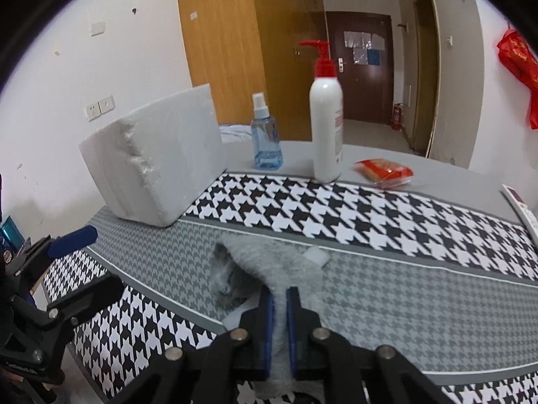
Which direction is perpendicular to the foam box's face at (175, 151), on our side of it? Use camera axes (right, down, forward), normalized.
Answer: x=0.92, y=0.11, z=-0.37
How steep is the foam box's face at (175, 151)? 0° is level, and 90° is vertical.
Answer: 89°
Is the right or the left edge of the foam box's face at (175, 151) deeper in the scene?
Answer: Right
